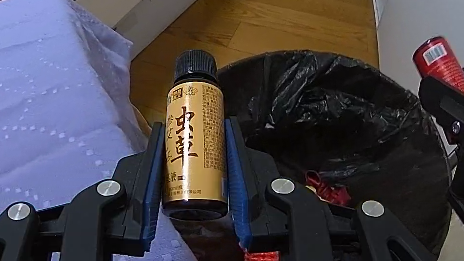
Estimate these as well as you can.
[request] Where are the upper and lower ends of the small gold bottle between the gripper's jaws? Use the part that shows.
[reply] (x=196, y=49) and (x=192, y=219)
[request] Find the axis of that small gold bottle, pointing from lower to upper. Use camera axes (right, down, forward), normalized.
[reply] x=-0.06, y=-0.87, z=0.49
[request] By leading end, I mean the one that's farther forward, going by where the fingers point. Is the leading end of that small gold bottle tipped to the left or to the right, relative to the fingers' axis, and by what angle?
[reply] 2 degrees to the right
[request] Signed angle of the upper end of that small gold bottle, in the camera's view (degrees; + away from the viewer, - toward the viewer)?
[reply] 32
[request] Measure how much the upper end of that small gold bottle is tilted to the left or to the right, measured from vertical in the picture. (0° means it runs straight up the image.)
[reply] 1 degree to the right
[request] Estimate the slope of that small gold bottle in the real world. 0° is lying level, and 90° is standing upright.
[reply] 4 degrees
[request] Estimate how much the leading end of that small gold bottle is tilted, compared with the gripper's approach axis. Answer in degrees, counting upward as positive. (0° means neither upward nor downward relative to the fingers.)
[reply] 31
